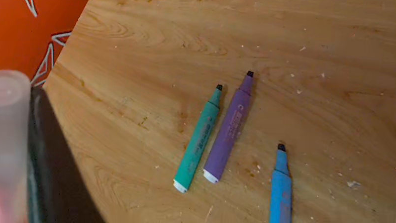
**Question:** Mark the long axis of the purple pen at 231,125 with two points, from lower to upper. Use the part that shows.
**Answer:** 209,180 and 253,72

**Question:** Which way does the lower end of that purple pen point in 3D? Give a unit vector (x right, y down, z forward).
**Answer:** x=-0.48, y=0.87, z=-0.15

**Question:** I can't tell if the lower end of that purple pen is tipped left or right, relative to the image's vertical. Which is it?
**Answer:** left

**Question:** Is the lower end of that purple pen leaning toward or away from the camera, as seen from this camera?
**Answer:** toward the camera

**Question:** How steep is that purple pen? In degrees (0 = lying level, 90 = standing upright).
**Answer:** 1°

